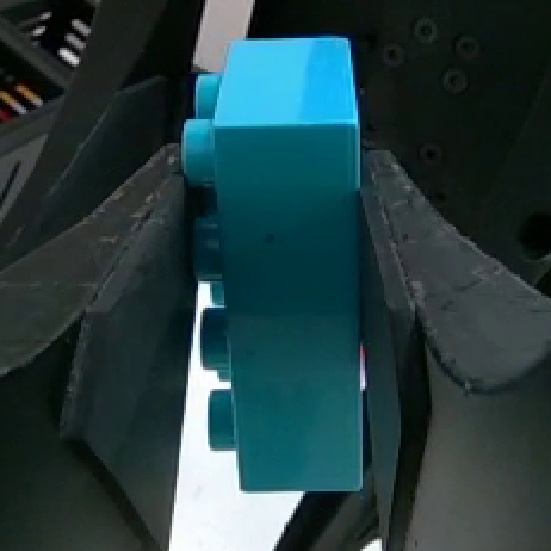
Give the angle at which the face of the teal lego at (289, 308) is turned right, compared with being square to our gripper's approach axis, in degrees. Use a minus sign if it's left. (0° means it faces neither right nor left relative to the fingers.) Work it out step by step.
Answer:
Normal (right, down, forward): [-0.04, 0.51, -0.86]
Fingers: [0.02, -0.90, 0.44]
Result: -1
